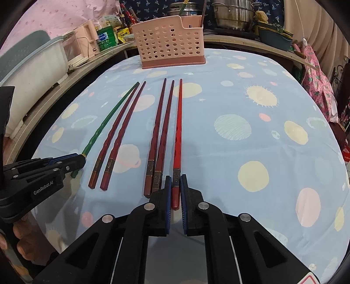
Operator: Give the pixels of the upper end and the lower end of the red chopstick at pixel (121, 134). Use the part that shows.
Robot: (145, 81) and (103, 190)
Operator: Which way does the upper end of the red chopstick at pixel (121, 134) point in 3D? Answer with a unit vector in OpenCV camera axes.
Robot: (0.05, -0.78, 0.63)
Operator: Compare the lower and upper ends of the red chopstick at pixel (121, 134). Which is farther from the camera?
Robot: The upper end
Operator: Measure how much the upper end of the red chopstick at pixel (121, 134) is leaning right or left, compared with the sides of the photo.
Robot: Right by 21 deg
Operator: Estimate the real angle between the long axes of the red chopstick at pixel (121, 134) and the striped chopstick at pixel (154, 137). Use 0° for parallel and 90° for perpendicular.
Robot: 2 deg
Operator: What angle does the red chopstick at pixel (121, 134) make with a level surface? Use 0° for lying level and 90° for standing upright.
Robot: 0 deg
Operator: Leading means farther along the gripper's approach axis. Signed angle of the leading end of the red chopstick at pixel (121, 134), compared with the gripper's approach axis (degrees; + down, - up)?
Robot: -38
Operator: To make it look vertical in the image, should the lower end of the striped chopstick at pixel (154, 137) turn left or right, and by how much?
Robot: Turn it right by 9 deg
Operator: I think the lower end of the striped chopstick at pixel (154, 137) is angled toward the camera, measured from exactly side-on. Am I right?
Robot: Yep
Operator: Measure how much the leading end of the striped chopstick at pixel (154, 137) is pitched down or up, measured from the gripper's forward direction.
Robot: Up by 38 deg
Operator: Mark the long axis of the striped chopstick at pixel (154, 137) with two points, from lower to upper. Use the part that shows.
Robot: (147, 197) and (165, 78)
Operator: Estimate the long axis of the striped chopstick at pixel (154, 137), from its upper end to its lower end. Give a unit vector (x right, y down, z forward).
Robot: (-0.02, 0.77, -0.63)
